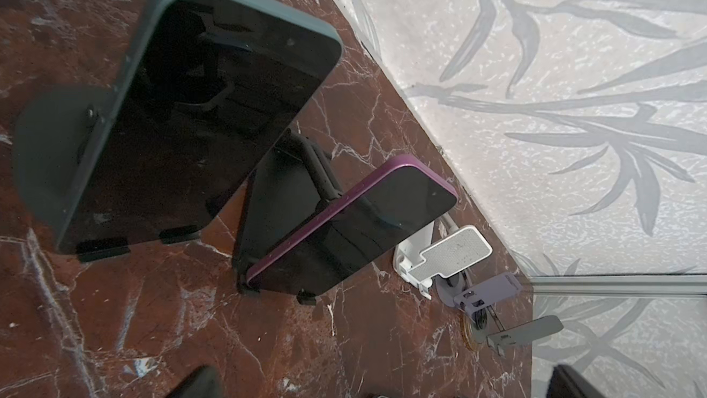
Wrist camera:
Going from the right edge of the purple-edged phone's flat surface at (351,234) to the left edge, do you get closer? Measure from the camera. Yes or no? Yes.
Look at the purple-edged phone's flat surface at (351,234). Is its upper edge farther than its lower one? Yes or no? No.
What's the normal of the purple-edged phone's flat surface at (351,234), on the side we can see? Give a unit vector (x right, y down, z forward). x=0.21, y=0.80, z=-0.57
